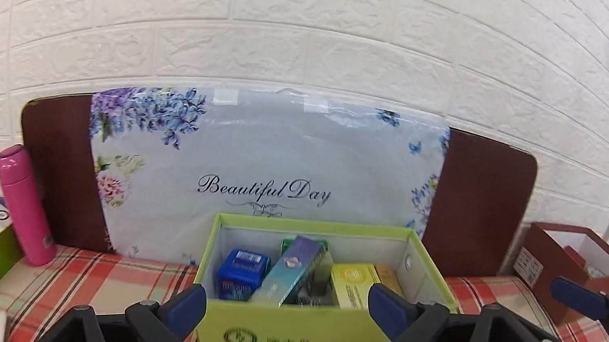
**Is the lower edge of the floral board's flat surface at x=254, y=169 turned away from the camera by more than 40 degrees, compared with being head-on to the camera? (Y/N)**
N

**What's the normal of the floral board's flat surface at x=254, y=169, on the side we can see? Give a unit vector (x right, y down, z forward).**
[0.08, 0.33, -0.94]

